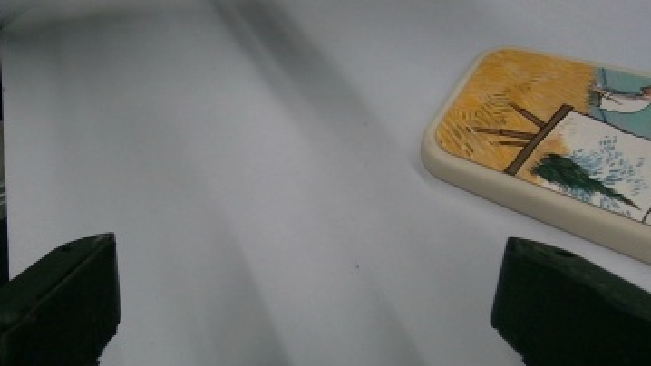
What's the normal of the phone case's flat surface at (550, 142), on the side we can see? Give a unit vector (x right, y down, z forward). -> [-0.04, -0.60, -0.80]
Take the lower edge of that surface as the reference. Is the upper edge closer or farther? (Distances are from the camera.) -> Farther
